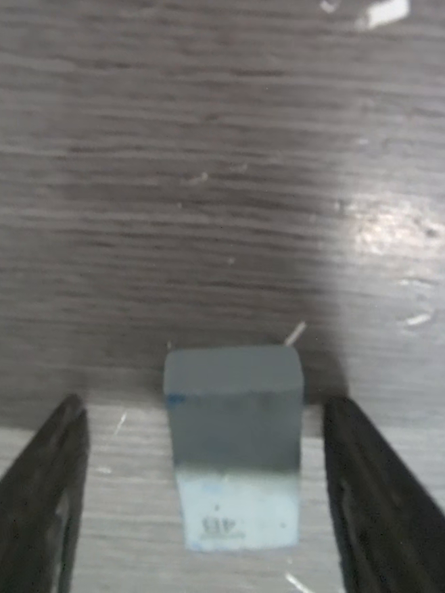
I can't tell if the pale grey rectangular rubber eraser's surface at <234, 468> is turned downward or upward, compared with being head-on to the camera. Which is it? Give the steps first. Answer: Normal (right, down, forward): (0.07, 0.61, -0.79)
Result: Down.
